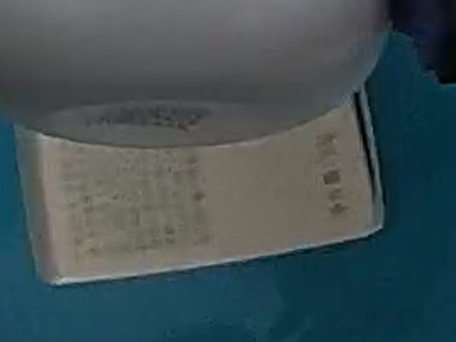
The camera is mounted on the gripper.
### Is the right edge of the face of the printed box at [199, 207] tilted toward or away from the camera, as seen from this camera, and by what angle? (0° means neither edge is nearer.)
11° toward the camera

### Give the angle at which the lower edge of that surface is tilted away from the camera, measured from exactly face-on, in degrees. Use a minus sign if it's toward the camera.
5

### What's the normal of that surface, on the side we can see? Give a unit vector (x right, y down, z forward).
(-0.17, 0.05, -0.98)

